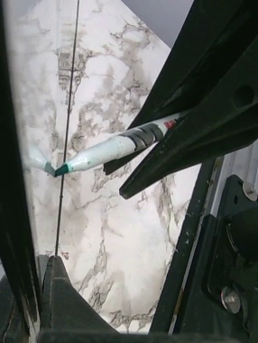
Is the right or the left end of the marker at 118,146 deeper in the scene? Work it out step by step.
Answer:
Ends: right 188,115; left 54,174
Axis, left to right (right, down, forward): [0.63, -0.32, 0.71]
Result: The right end.
